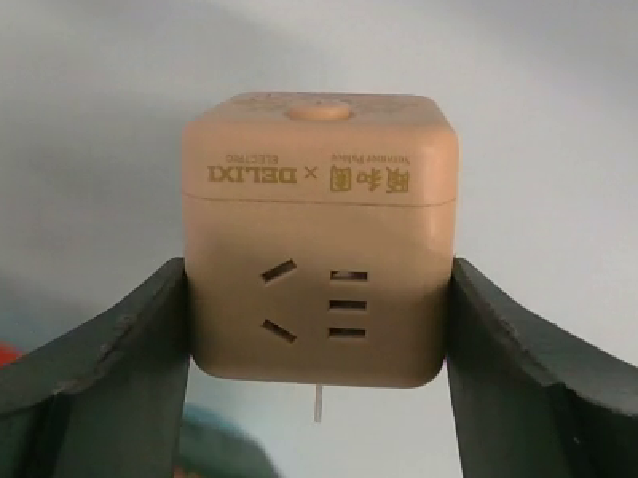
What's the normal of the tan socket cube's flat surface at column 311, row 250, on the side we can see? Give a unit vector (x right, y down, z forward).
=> [-0.06, 0.22, -0.97]
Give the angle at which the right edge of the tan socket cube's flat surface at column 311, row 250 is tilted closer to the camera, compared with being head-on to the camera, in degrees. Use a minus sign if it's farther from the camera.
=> 4
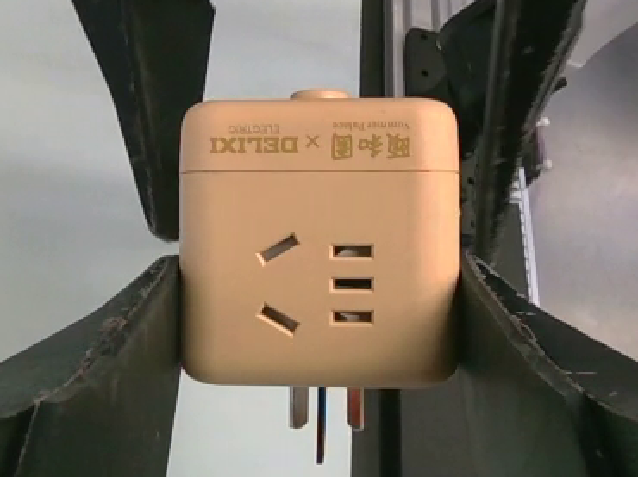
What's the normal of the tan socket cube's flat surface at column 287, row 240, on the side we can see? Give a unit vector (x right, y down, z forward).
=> [-0.07, 0.01, -1.00]
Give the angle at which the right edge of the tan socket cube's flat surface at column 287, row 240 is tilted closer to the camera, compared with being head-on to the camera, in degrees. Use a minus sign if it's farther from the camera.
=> 7
